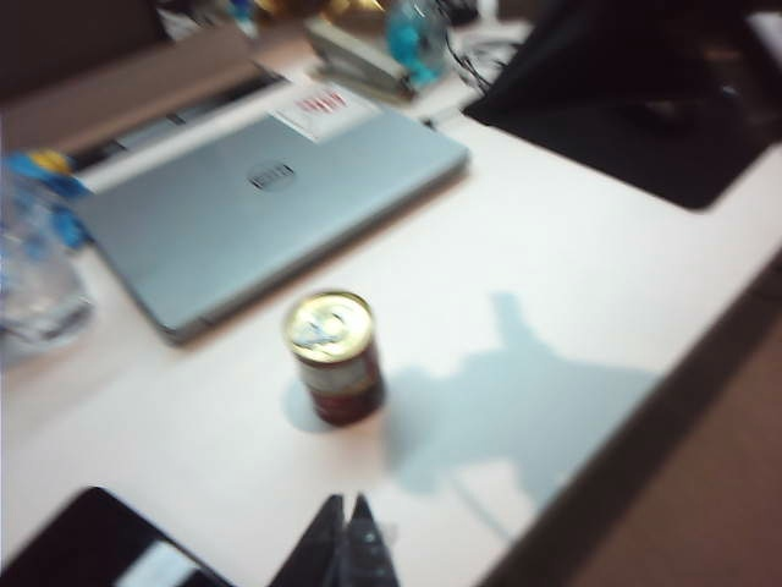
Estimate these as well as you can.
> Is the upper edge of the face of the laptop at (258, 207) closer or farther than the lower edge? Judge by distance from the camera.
Farther.
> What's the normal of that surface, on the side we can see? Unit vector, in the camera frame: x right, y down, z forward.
x=-0.09, y=-0.69, z=-0.72
